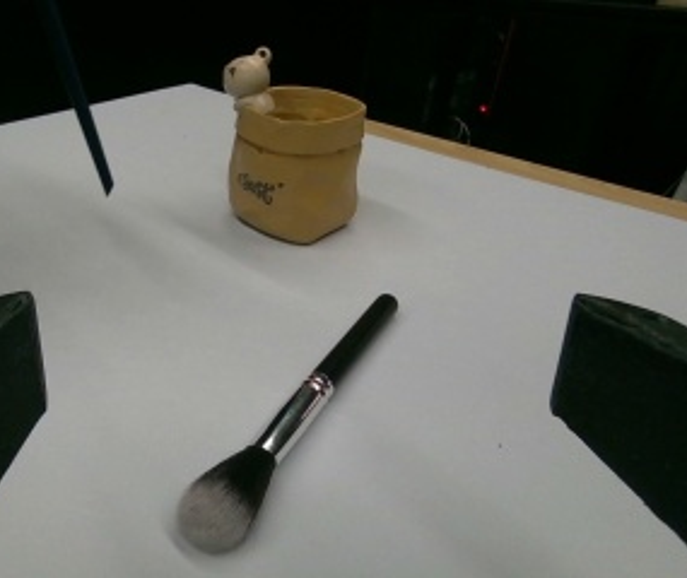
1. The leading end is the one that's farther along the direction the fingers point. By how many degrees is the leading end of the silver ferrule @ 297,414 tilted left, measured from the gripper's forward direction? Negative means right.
-35
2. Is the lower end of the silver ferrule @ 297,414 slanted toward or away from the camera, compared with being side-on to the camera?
Toward
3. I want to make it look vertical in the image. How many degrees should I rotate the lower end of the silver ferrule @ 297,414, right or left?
Turn it 38° right
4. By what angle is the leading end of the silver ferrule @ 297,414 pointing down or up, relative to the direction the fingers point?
15° up
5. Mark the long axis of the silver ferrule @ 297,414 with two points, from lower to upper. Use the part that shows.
266,453 and 327,377
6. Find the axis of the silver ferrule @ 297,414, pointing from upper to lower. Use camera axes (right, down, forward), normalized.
[-0.42, 0.45, -0.79]
